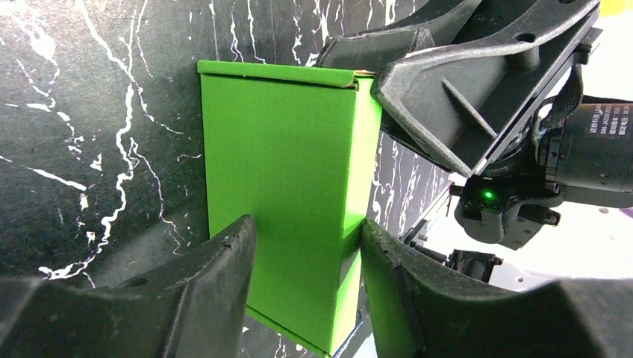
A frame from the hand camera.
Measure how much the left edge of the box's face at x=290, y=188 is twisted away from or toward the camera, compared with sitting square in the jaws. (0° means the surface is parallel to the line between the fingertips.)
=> 32 deg away
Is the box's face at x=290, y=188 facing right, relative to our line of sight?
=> No
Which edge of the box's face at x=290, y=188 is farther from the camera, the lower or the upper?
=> Lower
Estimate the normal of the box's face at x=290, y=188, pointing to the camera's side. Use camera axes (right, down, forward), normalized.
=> x=-0.52, y=0.25, z=-0.82
